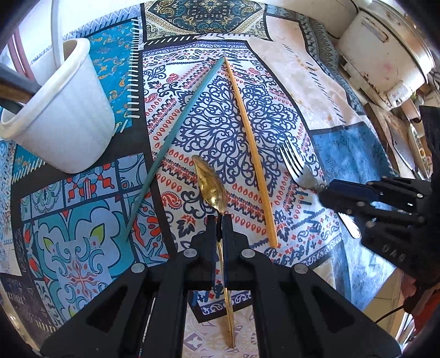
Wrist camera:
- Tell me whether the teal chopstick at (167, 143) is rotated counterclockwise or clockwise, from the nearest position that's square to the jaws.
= Clockwise
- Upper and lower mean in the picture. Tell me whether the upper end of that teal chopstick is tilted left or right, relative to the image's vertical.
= Right
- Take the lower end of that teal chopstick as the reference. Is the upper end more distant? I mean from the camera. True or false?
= True
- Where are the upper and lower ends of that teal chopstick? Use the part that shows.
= (223, 57) and (125, 237)
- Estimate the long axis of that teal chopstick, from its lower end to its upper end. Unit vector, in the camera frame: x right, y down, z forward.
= x=0.34, y=-0.89, z=0.31
